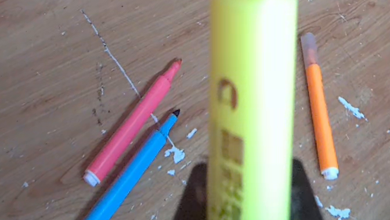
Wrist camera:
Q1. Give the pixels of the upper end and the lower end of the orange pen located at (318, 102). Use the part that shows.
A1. (306, 33) and (330, 179)

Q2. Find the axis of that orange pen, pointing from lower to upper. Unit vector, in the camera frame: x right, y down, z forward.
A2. [0.03, -0.91, 0.41]

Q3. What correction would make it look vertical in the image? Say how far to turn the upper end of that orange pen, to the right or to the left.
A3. turn it right by 9 degrees

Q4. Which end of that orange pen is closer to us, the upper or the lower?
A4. lower

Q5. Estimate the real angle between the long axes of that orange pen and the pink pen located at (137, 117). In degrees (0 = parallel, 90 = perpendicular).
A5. 32 degrees

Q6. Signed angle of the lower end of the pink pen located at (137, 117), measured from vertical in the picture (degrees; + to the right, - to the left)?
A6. -37

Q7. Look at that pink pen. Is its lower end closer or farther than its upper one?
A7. closer

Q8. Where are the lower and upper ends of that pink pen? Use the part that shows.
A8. (88, 183) and (181, 59)

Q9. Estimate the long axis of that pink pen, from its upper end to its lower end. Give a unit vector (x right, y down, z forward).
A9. [-0.56, 0.76, -0.34]

